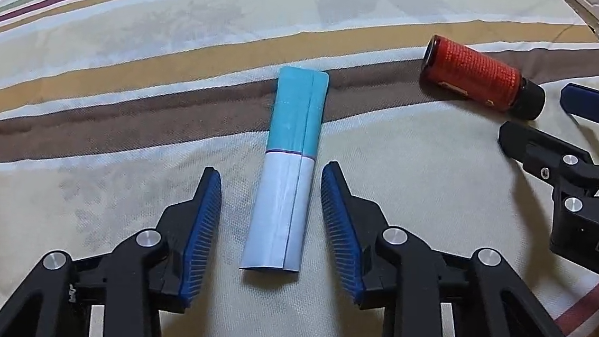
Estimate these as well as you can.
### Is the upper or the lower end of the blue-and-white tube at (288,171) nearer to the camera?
Lower.

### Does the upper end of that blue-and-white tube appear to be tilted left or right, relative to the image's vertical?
Right.

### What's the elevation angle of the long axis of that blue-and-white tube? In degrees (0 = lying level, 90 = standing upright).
2°.

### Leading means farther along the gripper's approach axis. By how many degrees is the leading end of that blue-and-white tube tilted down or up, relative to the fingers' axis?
39° up.

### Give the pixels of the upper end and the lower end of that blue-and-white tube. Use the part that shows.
(303,67) and (270,274)

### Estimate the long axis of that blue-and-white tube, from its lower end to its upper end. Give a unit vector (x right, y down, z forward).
x=0.12, y=-0.91, z=0.40

